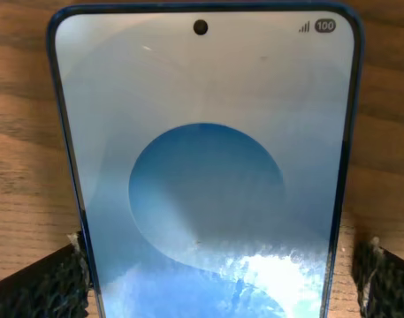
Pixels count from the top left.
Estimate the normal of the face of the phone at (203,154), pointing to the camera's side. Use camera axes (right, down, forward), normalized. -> [-0.11, 0.30, -0.95]
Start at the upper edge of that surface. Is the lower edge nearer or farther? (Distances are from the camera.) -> Farther
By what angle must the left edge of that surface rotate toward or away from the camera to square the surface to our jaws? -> Turn it 1° toward the camera
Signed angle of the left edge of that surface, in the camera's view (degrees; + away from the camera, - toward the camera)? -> 6
